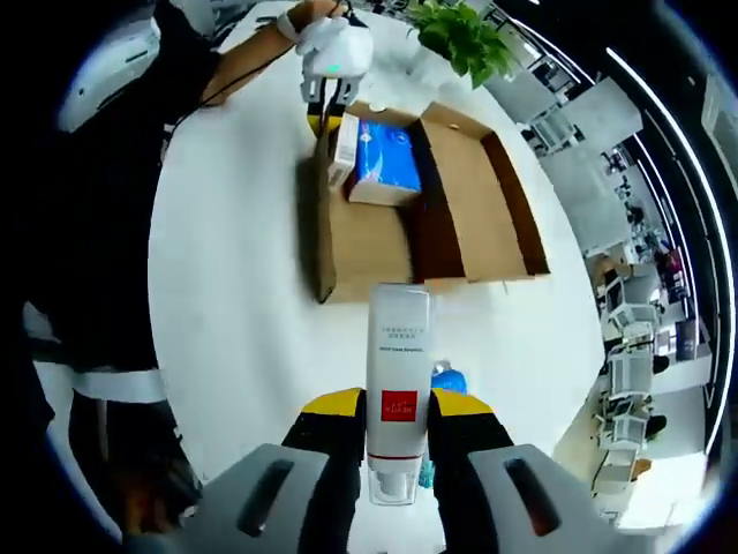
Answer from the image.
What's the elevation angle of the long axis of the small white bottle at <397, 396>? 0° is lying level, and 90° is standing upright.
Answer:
12 degrees
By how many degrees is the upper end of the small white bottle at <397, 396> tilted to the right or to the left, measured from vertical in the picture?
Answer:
to the right by 2 degrees
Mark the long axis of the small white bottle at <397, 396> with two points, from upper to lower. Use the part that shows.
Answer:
<399, 284> and <393, 504>
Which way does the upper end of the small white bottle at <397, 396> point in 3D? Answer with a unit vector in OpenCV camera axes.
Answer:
x=0.02, y=-1.00, z=0.08
